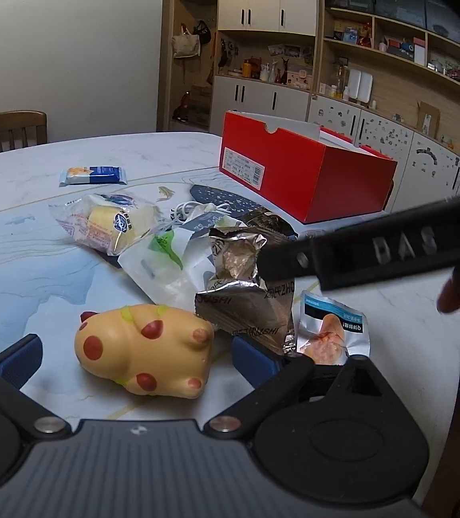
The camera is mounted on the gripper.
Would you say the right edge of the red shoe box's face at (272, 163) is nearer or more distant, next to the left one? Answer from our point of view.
Nearer.
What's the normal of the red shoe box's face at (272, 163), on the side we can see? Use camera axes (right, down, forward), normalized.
x=-0.79, y=0.18, z=-0.59
